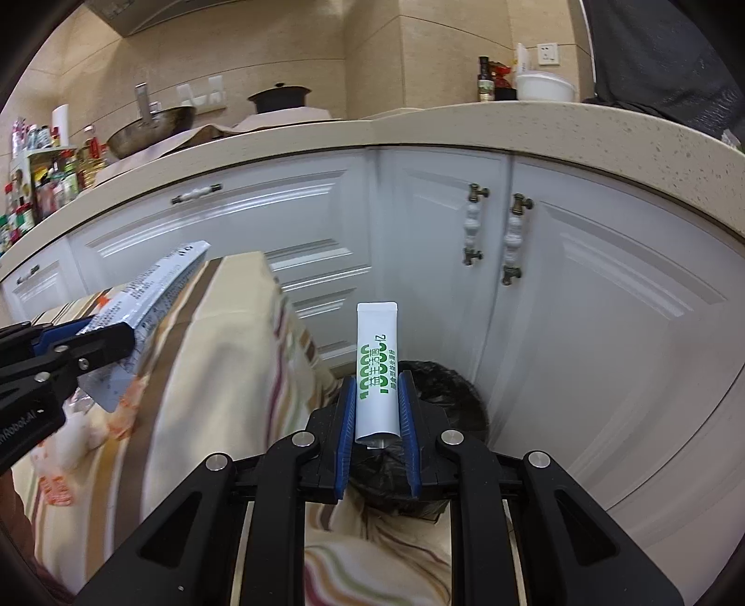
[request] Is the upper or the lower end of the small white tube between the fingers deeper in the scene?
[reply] The upper end
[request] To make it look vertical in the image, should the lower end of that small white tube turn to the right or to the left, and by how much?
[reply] Turn it 1 deg to the right
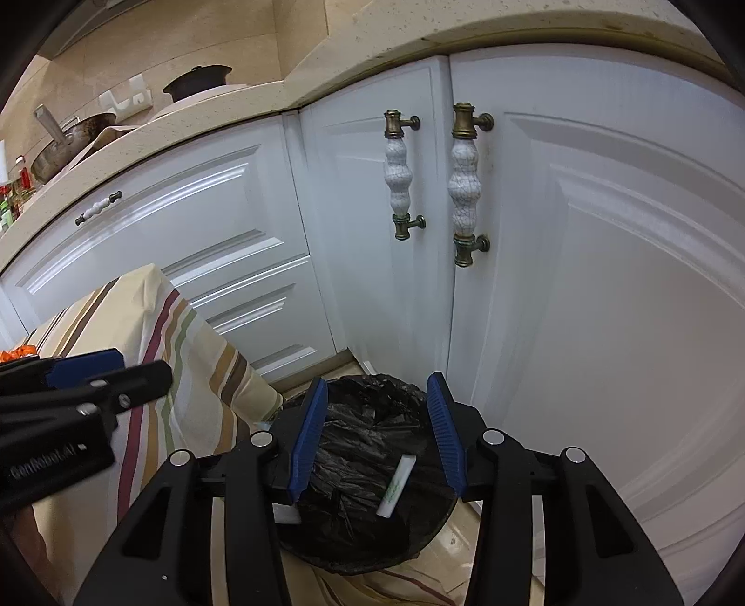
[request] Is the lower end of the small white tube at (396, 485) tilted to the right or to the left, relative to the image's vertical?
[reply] To the left
